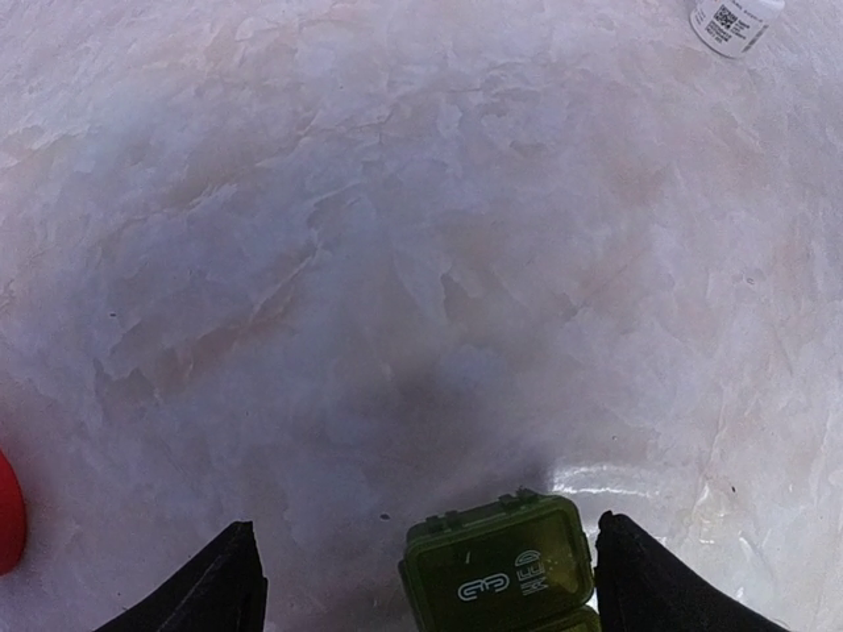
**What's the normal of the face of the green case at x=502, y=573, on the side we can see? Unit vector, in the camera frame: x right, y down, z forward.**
x=0.00, y=-0.21, z=-0.98

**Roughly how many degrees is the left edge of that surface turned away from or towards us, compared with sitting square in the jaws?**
1 degree towards.

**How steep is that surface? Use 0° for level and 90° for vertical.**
3 degrees.

